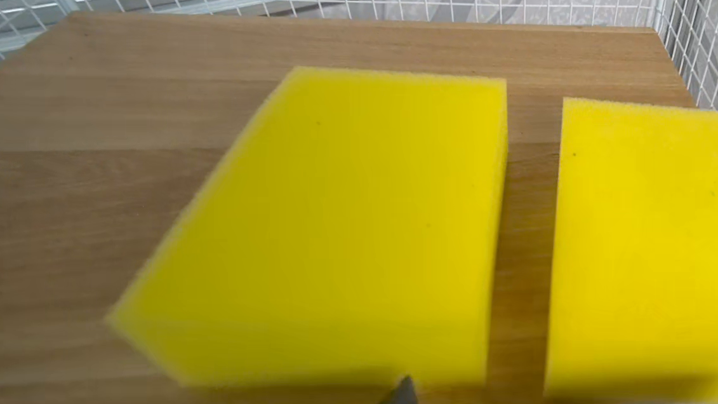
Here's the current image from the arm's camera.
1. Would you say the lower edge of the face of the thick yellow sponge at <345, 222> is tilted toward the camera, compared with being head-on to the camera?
yes
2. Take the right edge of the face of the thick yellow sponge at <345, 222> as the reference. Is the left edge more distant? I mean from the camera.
yes
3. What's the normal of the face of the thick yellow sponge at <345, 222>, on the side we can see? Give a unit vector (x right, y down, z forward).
(-0.24, -0.66, -0.72)
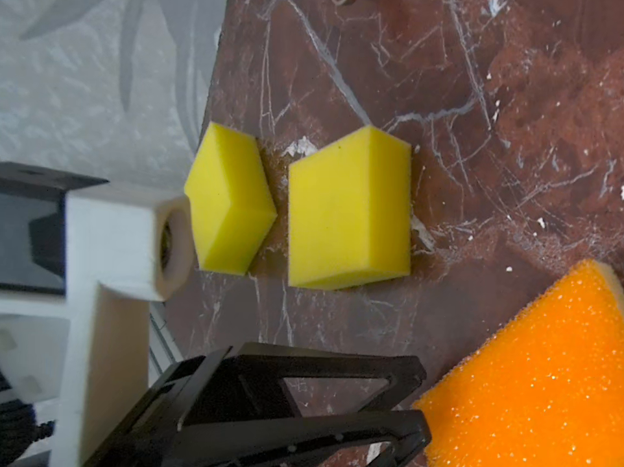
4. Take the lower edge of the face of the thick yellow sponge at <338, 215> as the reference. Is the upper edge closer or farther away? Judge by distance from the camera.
farther away
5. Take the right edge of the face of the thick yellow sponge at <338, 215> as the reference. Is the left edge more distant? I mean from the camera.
yes
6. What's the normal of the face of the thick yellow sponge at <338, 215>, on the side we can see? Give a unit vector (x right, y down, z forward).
(-0.89, -0.14, -0.44)
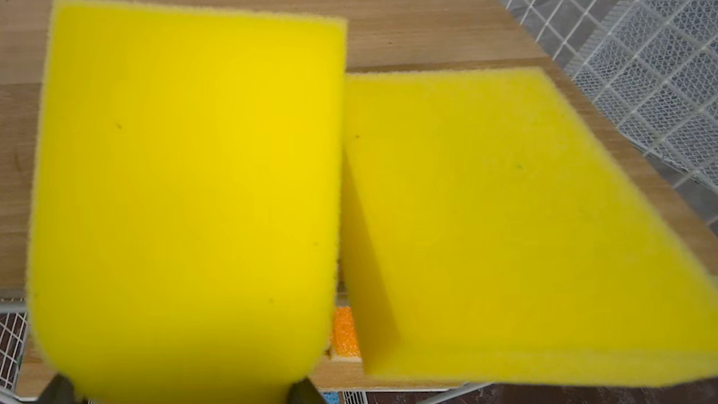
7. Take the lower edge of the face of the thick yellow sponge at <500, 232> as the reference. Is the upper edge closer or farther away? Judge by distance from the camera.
farther away
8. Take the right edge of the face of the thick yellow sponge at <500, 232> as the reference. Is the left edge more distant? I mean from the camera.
no
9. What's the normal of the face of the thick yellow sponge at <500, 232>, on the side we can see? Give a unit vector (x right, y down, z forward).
(0.29, -0.53, -0.79)
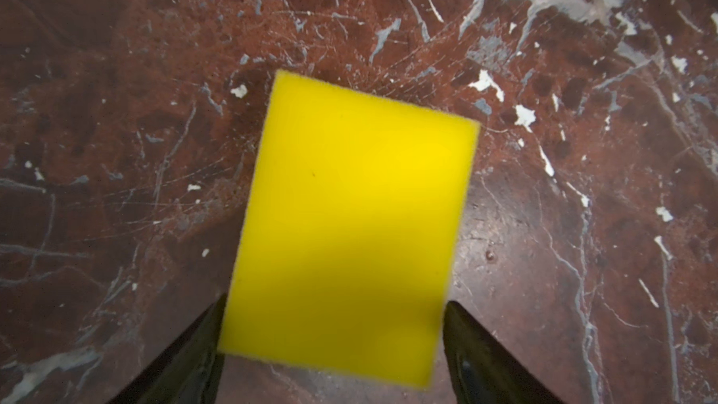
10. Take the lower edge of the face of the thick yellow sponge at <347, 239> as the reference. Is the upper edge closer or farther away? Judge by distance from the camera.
closer
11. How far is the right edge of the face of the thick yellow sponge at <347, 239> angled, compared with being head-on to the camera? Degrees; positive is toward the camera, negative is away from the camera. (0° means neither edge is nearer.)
-6
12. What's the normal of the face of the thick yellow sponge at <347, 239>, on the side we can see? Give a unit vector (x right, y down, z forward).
(0.15, 0.09, -0.98)
